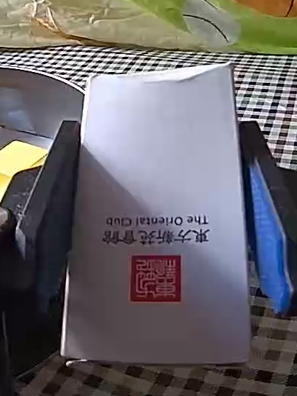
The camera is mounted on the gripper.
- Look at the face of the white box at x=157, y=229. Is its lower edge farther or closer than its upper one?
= Closer
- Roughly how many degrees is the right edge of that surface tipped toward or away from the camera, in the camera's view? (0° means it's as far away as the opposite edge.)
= Toward the camera by 7 degrees
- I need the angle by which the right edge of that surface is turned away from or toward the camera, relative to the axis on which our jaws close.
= Toward the camera by 7 degrees
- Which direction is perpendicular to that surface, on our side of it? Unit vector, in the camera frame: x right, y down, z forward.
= x=-0.14, y=-0.29, z=-0.95
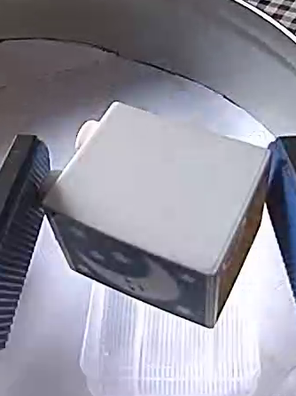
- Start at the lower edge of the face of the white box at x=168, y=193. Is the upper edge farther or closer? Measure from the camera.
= Farther
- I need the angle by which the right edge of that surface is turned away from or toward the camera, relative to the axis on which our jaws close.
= Toward the camera by 3 degrees
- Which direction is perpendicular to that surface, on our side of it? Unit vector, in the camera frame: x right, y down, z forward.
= x=-0.06, y=-0.55, z=-0.83
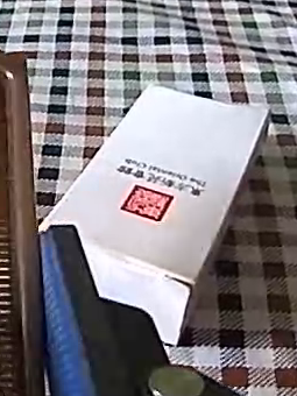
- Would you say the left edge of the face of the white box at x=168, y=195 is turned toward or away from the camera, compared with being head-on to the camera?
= Toward the camera
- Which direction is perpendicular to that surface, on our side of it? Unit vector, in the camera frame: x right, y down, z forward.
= x=0.08, y=-0.74, z=-0.66
